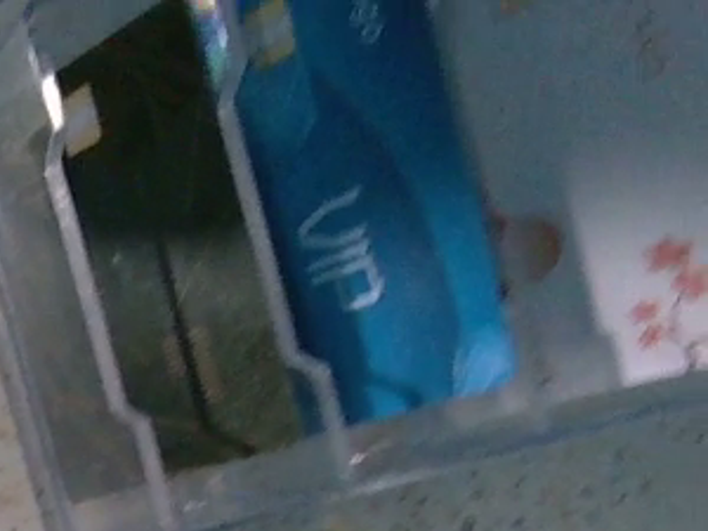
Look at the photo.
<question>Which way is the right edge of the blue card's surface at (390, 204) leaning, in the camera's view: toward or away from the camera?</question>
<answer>Toward.</answer>
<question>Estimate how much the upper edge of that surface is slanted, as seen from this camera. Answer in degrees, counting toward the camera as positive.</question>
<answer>-7</answer>
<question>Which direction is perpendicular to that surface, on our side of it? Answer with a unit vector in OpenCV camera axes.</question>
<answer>x=-0.27, y=-0.06, z=-0.96</answer>
